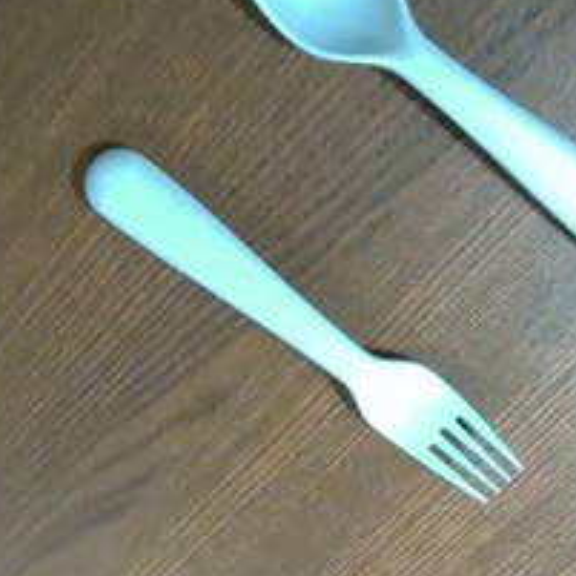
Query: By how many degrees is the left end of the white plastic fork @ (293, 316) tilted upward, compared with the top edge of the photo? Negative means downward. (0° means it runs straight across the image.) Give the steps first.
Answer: Ends: left (91, 164); right (509, 480)
Result: 37
